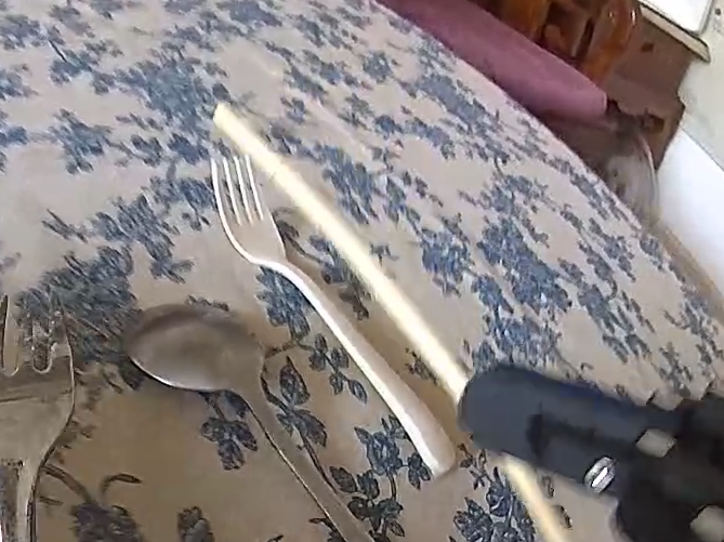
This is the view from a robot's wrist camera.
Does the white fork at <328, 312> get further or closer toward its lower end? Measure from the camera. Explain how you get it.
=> Ends: lower <451, 468>; upper <191, 167>
Axis, upper to lower (right, down, forward): [0.61, 0.62, -0.49]
Result: closer
